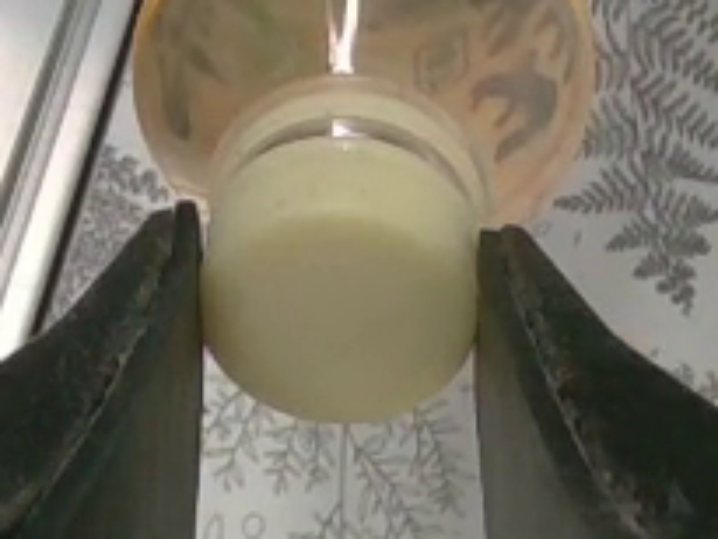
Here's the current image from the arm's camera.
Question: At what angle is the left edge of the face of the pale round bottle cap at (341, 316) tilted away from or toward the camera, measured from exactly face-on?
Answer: Away by 2 degrees.

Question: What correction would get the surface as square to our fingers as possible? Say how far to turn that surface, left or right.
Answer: Turn it right by 1 degree.

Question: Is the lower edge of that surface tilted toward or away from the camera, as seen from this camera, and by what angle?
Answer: Away by 35 degrees.

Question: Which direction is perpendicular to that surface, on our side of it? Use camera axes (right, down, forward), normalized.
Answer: [-0.02, 0.55, -0.84]

